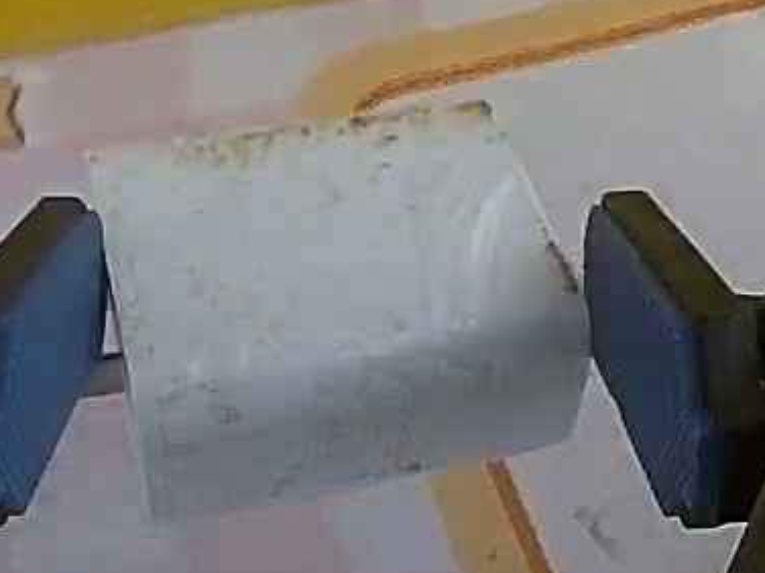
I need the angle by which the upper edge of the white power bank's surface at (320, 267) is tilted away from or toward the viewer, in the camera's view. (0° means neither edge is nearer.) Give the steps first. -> Normal (right, down, forward): [-0.01, -0.56, -0.83]
Result: away from the viewer by 35°
